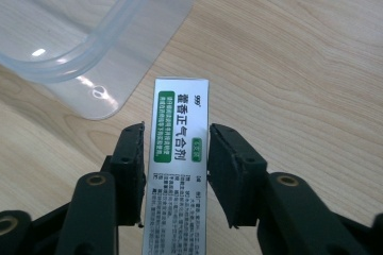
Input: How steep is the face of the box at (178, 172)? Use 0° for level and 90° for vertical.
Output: 1°
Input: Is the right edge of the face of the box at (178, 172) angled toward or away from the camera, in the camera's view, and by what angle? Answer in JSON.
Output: {"direction": "away", "degrees": 3}
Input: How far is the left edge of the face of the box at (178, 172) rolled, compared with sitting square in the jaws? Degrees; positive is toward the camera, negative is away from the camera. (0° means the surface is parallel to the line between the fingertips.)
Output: -2
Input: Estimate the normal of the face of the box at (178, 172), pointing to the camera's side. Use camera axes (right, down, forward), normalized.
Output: x=0.11, y=-0.24, z=-0.97
